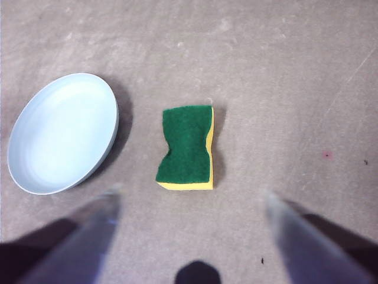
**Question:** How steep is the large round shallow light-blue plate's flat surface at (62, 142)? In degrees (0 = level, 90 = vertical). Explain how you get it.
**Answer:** Normal (right, down, forward): (-0.32, -0.35, -0.88)
Up: (-0.33, -0.36, -0.87)
Result: 1 degree.

